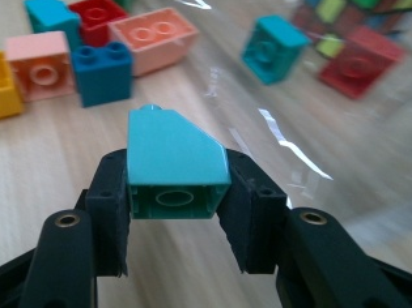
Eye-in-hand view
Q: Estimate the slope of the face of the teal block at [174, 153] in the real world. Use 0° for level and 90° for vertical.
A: 4 degrees
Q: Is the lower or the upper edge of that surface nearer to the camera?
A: lower
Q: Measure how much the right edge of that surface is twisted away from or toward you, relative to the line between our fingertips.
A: 0 degrees
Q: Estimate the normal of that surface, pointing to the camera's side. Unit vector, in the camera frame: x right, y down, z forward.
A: (0.18, -0.51, -0.84)
